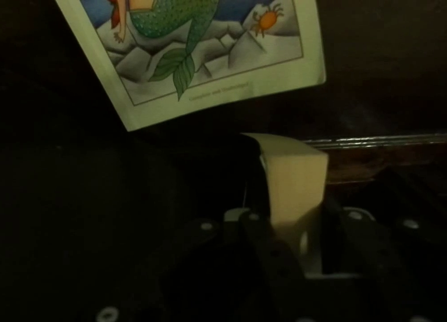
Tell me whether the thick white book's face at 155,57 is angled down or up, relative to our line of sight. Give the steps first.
Normal (right, down, forward): [-0.10, 0.50, -0.86]
Result: Down.

